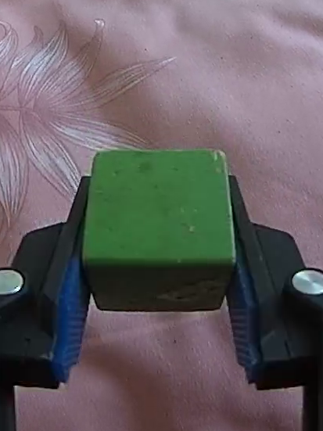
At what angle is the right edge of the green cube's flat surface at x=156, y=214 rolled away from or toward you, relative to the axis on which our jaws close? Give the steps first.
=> Normal (right, down, forward): [-0.01, -0.51, -0.86]
Line between the fingertips: [1.00, 0.00, 0.01]
Result: 1 degree toward
